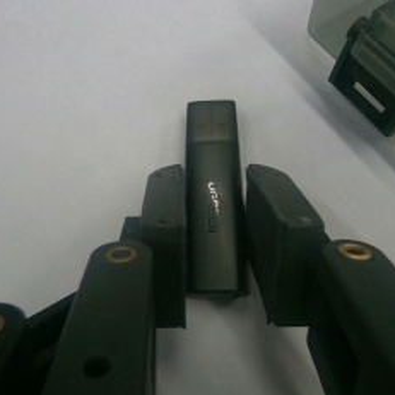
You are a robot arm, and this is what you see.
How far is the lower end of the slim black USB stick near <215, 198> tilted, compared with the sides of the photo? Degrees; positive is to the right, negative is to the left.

2

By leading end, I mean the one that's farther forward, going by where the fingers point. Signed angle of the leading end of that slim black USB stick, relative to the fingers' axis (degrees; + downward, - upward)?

-51

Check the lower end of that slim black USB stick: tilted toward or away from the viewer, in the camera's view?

toward the viewer

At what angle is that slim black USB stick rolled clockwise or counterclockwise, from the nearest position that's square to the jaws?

1° counterclockwise

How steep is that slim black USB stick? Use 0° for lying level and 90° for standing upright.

0°

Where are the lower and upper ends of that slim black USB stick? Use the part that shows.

<218, 295> and <211, 101>

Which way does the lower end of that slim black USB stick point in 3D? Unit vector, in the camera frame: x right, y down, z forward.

[0.01, 0.92, -0.38]

